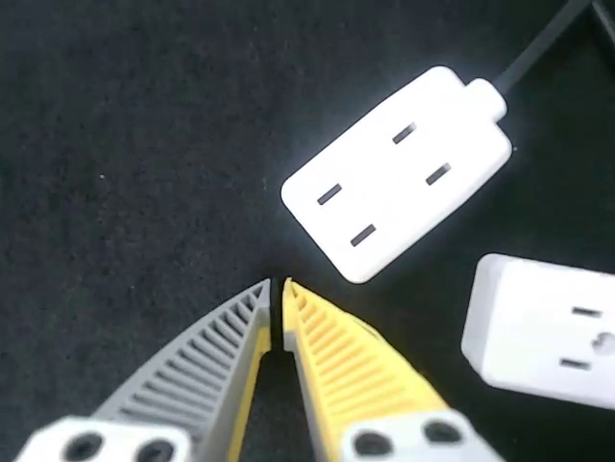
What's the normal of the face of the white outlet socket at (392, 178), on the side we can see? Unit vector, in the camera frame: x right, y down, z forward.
x=-0.03, y=-0.04, z=-1.00
